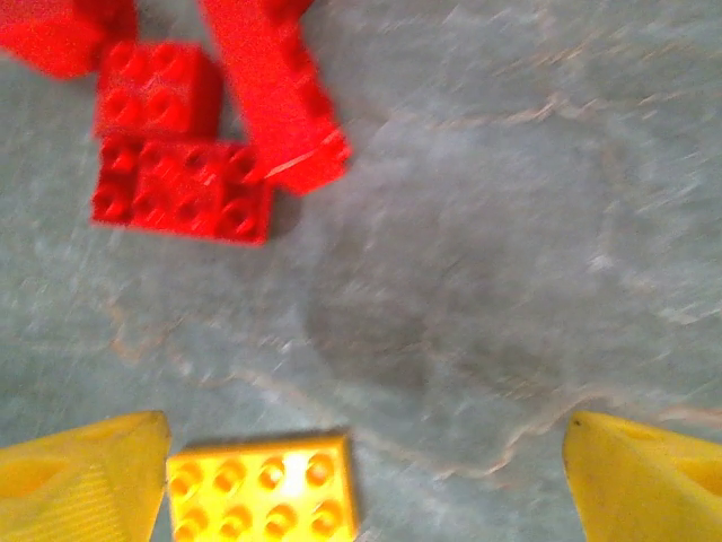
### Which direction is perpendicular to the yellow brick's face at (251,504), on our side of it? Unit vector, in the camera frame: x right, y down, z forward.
[-0.16, -0.09, -0.98]

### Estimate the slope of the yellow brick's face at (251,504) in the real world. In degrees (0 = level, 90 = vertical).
4°

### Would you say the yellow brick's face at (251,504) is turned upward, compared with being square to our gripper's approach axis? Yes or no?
Yes

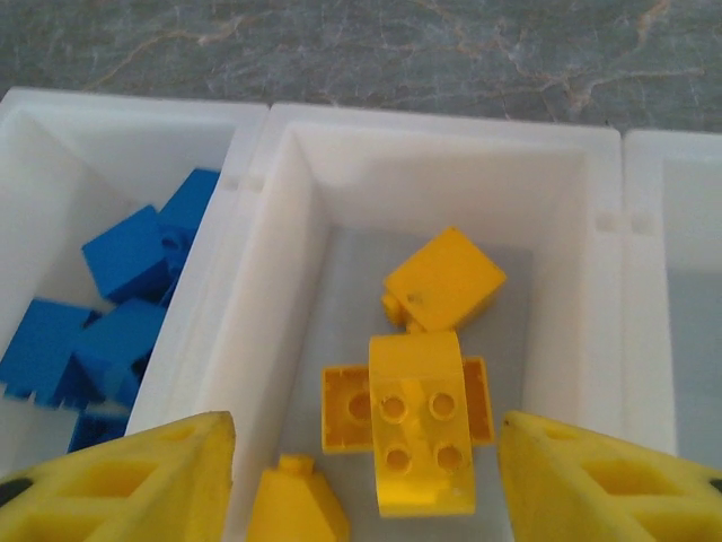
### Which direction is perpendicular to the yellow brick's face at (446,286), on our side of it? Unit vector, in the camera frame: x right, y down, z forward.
[-0.20, -0.40, -0.90]

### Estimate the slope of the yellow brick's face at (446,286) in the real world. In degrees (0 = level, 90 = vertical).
4°

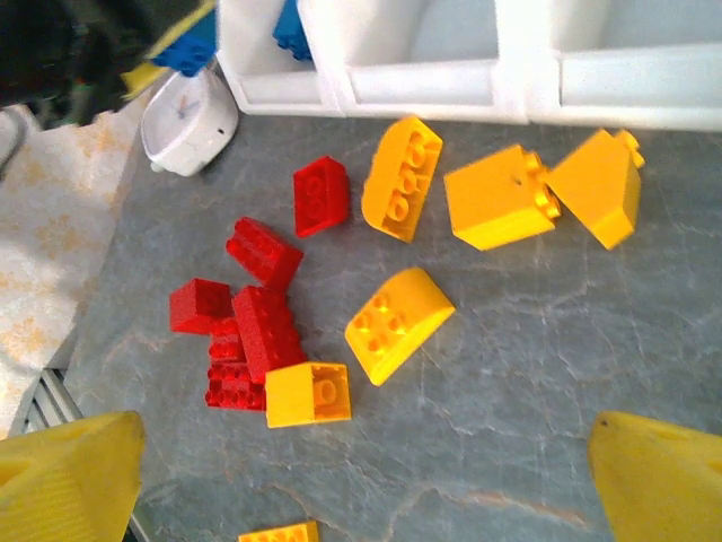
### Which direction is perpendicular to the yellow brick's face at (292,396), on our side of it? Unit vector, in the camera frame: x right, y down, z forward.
[-0.62, -0.20, -0.76]

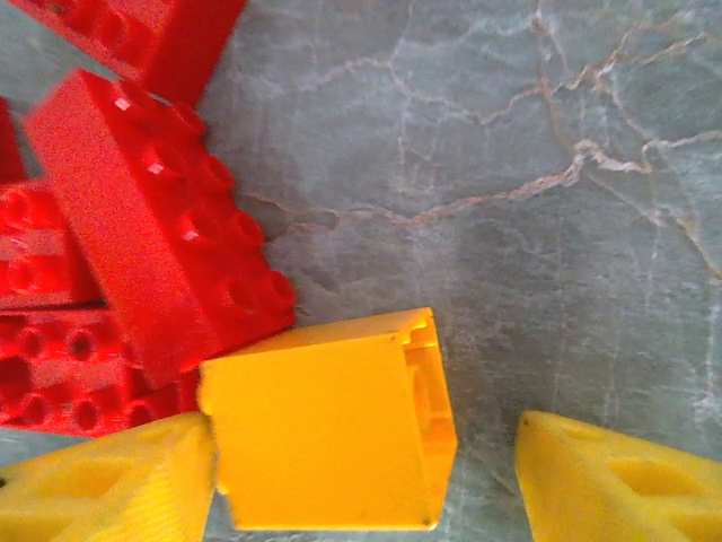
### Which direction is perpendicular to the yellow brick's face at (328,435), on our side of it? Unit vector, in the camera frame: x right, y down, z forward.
[-0.30, 0.05, -0.95]

